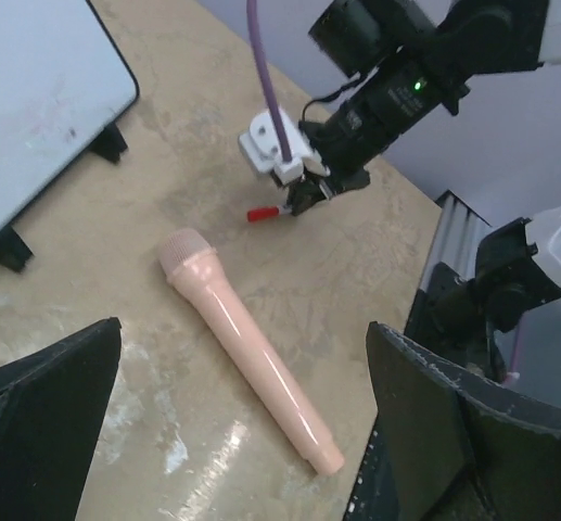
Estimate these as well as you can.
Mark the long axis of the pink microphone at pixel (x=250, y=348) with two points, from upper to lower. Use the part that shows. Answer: (x=170, y=235) and (x=336, y=471)
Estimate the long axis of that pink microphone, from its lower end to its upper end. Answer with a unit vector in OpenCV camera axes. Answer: [-0.58, -0.81, 0.07]
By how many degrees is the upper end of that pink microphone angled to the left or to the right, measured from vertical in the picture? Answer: left by 35 deg
